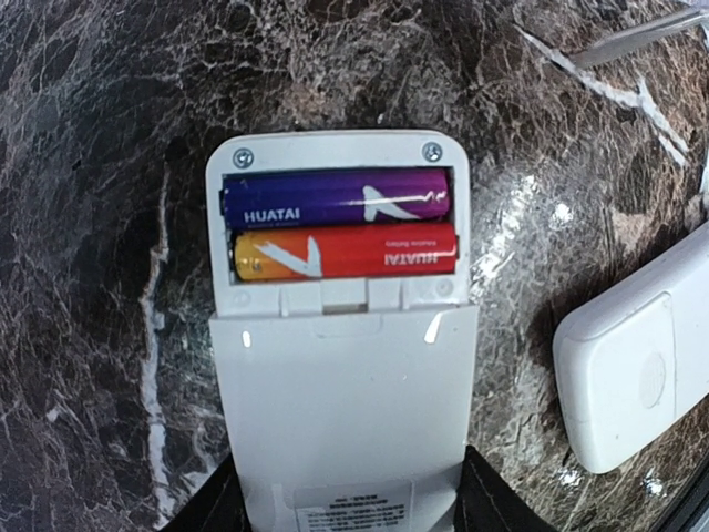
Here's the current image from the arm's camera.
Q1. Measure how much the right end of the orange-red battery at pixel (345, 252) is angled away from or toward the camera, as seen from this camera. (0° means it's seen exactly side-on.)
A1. 3° away from the camera.

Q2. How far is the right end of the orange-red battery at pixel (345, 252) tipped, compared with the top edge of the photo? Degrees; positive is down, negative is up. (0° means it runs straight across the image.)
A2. -3

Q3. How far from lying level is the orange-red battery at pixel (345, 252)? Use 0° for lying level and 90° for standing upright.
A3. 1°.

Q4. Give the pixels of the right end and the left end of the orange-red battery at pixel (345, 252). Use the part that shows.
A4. (457, 247) and (234, 258)

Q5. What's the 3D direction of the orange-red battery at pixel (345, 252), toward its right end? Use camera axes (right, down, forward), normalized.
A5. (1.00, -0.05, 0.06)

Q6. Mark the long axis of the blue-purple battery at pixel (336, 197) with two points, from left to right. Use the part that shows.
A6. (222, 206) and (450, 193)

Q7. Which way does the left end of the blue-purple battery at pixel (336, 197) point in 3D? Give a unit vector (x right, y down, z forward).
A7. (-0.99, 0.07, -0.09)

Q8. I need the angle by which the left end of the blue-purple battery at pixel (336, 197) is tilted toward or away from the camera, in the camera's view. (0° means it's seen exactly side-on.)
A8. 4° toward the camera.

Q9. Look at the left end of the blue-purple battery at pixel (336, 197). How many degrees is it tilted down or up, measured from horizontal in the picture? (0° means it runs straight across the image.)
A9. 3° down.

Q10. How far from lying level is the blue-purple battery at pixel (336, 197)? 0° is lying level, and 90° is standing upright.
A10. 3°.

